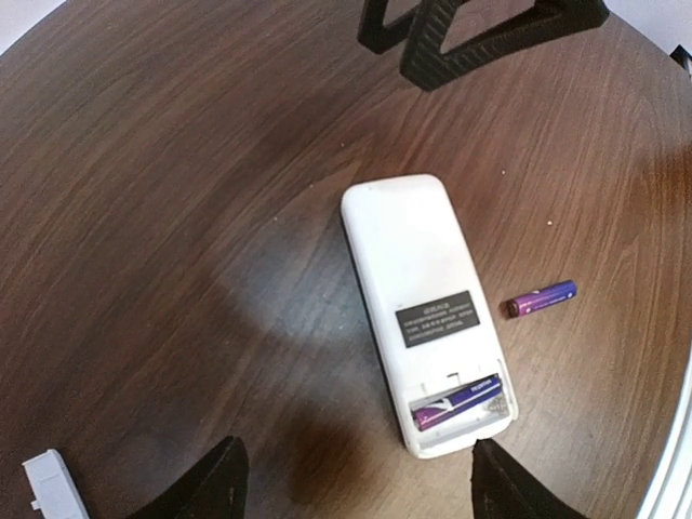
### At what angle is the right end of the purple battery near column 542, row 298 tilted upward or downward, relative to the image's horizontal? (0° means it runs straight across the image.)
Upward by 18 deg.

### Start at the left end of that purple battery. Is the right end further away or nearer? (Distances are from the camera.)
Further away.

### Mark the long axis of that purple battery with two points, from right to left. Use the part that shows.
column 576, row 286 and column 509, row 309

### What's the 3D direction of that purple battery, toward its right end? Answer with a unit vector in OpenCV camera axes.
(0.97, -0.20, 0.16)

